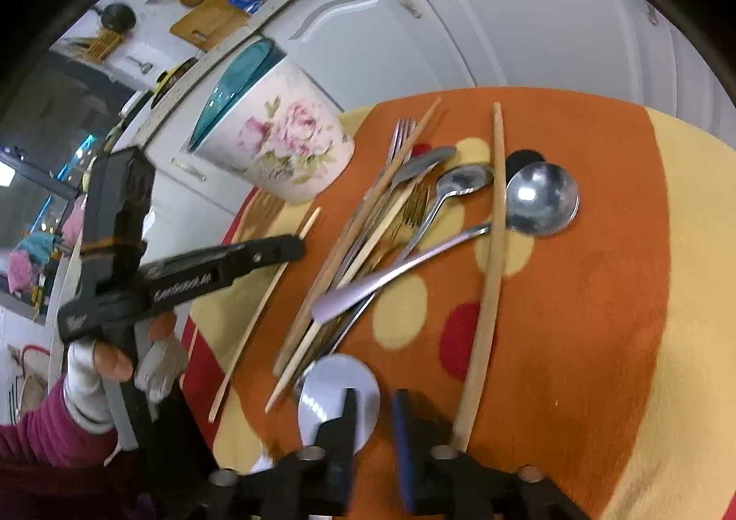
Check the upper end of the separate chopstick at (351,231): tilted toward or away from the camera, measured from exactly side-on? Away
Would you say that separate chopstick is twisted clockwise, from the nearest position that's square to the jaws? Yes
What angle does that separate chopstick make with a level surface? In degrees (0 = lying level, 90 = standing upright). 1 deg
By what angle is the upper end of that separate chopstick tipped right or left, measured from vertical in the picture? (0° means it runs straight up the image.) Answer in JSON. {"direction": "right", "degrees": 31}
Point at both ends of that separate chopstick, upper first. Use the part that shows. (441,98) and (273,374)
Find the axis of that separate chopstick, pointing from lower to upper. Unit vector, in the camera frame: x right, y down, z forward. x=0.49, y=-0.86, z=0.17
